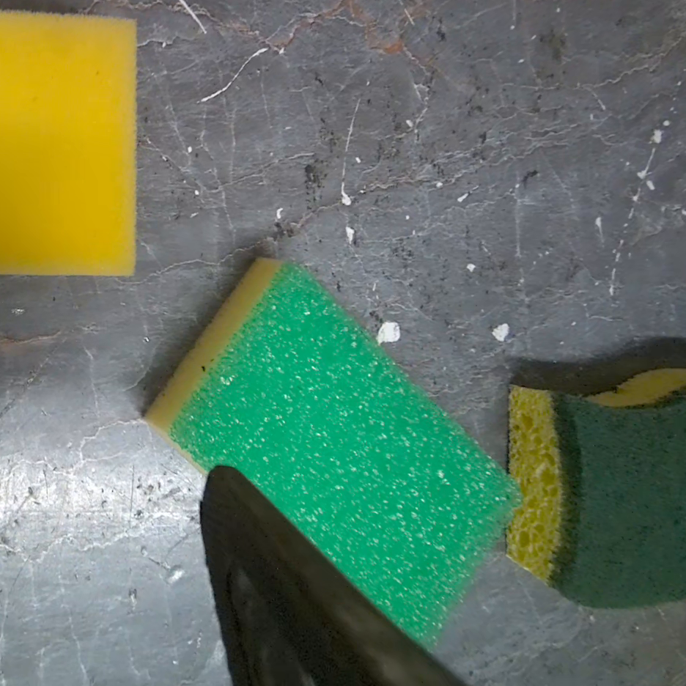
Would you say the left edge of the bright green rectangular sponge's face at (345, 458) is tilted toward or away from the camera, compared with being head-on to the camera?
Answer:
toward
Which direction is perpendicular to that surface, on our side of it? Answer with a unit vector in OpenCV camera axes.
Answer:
[0.67, 0.14, -0.73]
